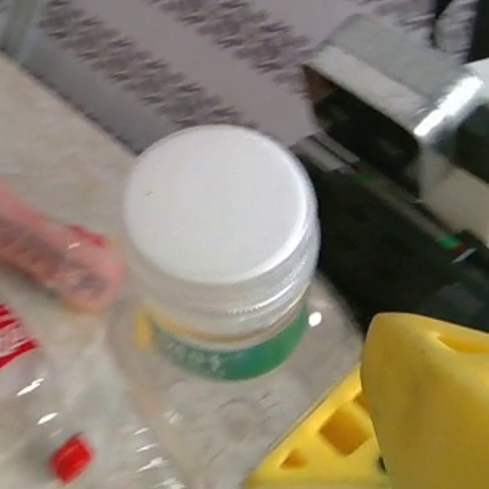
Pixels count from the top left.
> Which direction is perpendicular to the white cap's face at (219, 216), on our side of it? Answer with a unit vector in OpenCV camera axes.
(0.03, -0.37, -0.93)
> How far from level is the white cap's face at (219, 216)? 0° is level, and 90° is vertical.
39°.
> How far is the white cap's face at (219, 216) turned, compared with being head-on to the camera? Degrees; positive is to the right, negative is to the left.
0
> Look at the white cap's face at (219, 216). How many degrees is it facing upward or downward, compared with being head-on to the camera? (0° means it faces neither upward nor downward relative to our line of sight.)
24° upward.
